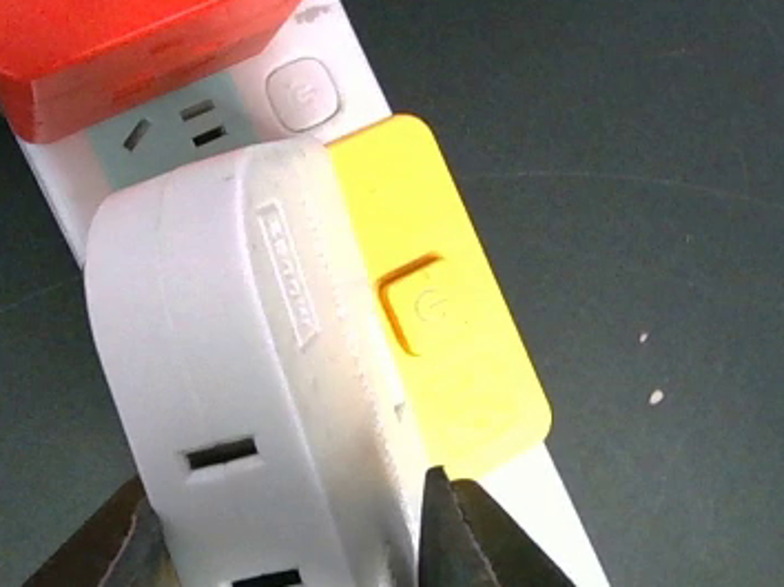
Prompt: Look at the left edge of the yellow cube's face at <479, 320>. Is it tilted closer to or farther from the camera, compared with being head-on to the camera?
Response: Closer.

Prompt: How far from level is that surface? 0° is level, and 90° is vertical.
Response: 2°.

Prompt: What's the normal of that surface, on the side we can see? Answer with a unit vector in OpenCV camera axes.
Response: (0.36, -0.01, -0.93)

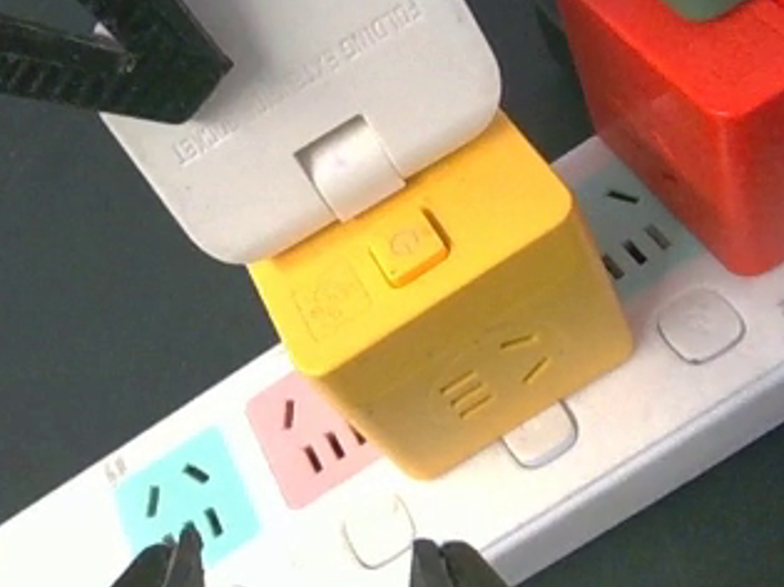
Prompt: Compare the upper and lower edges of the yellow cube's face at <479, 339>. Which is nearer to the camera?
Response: Upper.

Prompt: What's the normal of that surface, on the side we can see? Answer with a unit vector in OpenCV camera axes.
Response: (0.45, 0.66, -0.59)

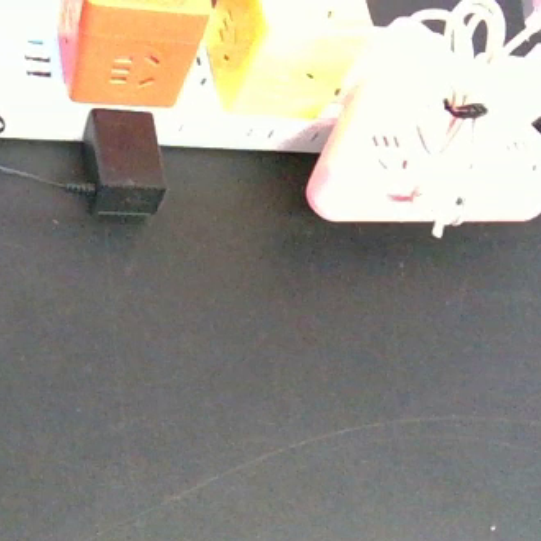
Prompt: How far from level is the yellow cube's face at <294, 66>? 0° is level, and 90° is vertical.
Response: 89°.

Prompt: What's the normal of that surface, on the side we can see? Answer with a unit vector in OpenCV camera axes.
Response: (0.25, 0.88, -0.41)

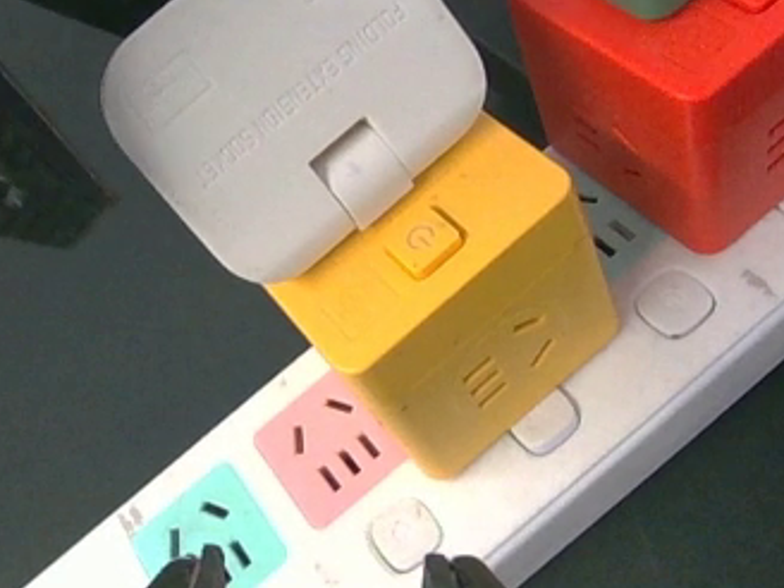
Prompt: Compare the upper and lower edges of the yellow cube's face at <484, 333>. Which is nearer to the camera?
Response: Upper.

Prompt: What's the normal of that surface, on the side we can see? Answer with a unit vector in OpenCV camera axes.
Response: (0.57, 0.57, -0.60)

